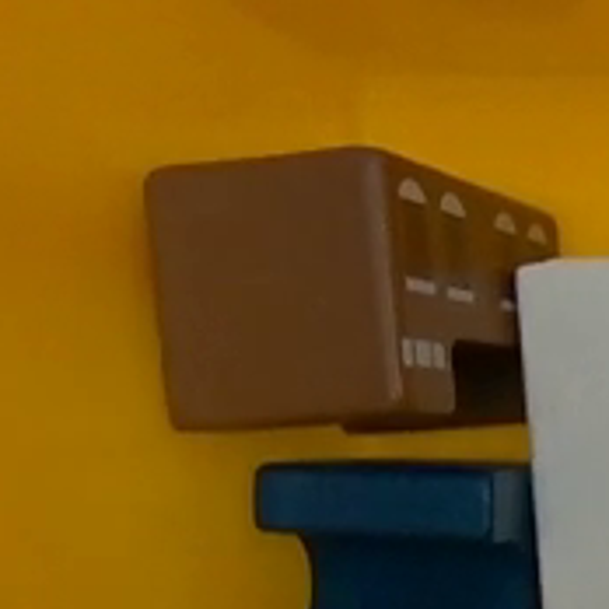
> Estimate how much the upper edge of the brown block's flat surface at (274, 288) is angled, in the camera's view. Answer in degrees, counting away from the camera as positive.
-5
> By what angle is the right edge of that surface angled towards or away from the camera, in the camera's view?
41 degrees towards
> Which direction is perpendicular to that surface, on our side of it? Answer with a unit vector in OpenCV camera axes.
[-0.64, 0.07, -0.77]
